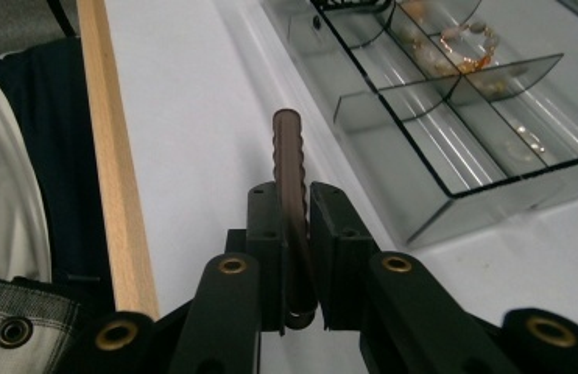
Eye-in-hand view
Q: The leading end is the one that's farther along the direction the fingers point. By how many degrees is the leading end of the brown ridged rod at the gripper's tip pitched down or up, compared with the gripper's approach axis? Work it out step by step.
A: Ends: upper (283, 109); lower (306, 327)
Axis, lower to upper (right, down, forward): (-0.08, -0.83, 0.56)
Fingers: (-0.07, -0.31, 0.95)
Result: 38° up
